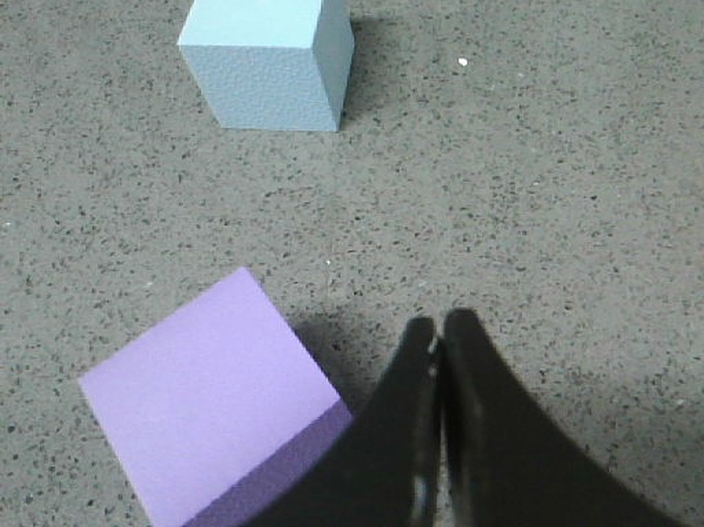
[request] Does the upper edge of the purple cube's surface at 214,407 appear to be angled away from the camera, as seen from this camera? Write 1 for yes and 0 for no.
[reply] 1
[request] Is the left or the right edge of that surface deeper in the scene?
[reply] the left edge
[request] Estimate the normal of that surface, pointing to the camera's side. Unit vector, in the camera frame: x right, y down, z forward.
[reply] x=-0.17, y=-0.44, z=-0.88
